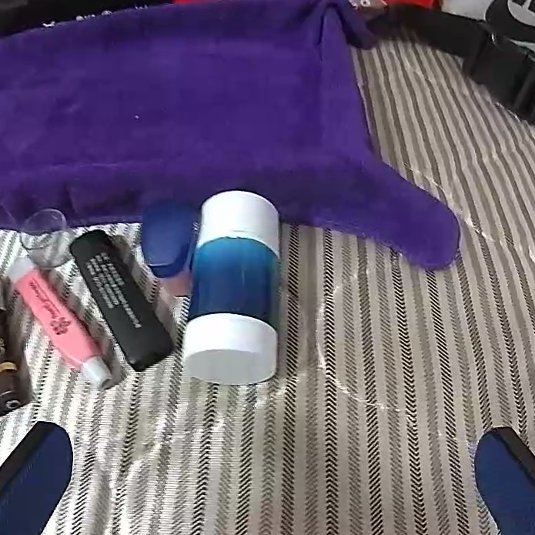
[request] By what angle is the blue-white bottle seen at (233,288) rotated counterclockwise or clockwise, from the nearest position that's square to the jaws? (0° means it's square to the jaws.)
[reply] Clockwise by 1°
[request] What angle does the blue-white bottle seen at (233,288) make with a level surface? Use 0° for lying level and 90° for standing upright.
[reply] 5°
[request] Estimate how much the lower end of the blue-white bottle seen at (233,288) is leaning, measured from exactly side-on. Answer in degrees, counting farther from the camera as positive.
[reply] -31
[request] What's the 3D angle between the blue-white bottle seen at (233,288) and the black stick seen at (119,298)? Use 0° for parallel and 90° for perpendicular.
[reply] 36°
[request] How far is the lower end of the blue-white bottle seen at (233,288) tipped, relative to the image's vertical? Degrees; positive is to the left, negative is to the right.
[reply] 3
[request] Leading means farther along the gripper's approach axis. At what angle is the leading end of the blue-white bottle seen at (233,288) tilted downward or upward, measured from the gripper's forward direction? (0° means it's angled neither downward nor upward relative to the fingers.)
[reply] Upward by 46°
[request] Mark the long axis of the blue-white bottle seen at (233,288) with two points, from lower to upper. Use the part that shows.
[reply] (228,384) and (240,191)
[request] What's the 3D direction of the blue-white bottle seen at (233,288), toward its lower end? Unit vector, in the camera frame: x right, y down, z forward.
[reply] [-0.02, 0.85, -0.53]
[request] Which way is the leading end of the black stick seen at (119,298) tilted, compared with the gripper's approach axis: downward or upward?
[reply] Upward
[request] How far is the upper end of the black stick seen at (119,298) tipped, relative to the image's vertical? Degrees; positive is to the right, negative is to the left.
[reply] -30
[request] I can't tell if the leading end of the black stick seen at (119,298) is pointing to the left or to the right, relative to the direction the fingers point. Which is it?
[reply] To the left
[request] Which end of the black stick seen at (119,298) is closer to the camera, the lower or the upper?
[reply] The lower end
